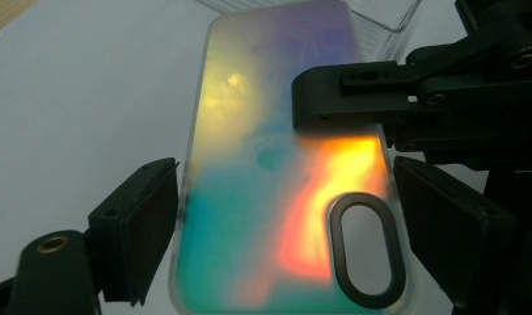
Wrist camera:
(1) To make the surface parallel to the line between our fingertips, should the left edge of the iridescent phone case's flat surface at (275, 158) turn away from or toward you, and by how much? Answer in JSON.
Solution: {"turn": "toward", "degrees": 3}
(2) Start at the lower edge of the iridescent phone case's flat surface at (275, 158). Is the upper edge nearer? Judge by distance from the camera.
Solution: no
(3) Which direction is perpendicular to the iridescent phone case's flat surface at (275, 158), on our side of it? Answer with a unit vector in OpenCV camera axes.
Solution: [-0.02, -0.41, -0.91]
